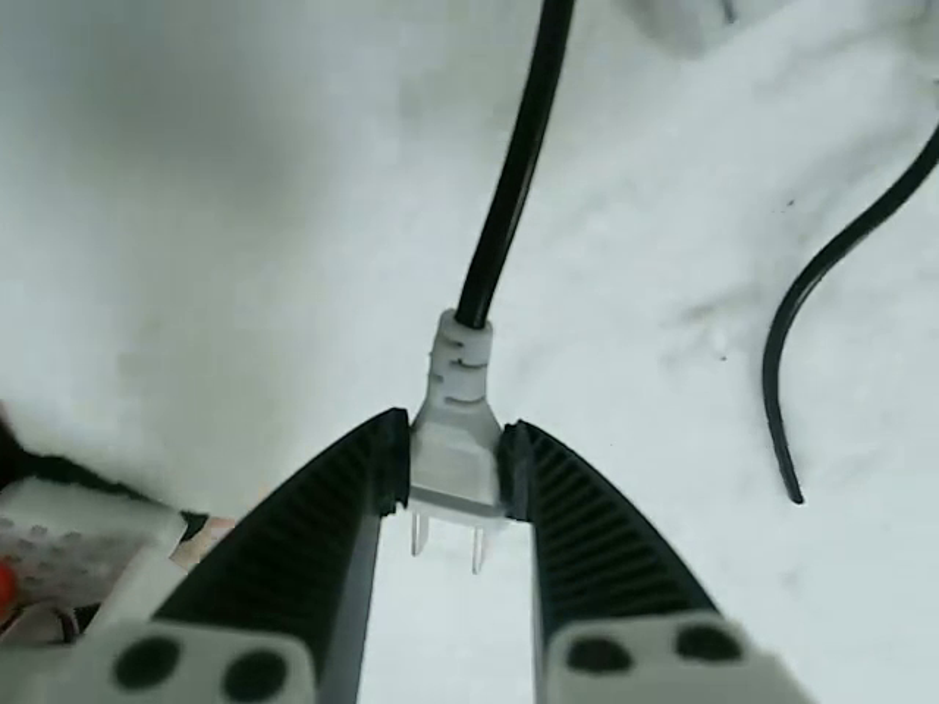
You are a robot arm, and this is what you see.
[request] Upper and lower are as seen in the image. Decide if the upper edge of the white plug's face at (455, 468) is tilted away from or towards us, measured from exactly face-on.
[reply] towards us
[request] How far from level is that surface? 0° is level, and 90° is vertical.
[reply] 20°
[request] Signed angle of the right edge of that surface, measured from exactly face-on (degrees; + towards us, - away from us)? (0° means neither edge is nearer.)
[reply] 3
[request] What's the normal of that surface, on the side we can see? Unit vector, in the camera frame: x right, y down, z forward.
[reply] [-0.03, 0.11, -0.99]
